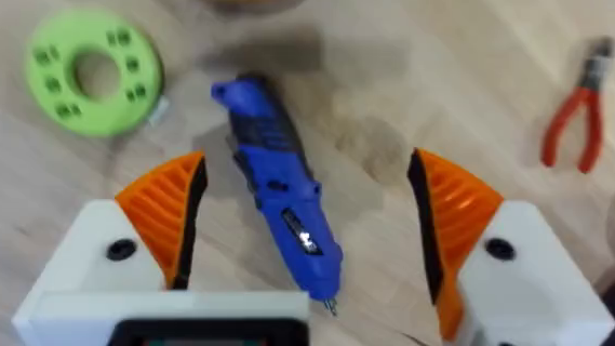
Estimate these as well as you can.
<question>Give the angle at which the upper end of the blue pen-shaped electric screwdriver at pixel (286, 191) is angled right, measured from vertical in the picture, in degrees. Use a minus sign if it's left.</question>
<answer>-21</answer>
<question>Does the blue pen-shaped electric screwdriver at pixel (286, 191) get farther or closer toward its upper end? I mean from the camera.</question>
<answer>closer</answer>
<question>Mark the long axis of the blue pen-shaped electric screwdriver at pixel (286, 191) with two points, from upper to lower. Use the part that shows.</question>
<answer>(240, 74) and (333, 314)</answer>
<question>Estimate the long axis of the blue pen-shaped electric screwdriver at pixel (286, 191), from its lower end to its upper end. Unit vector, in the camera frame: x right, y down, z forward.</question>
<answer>(-0.34, -0.91, -0.26)</answer>
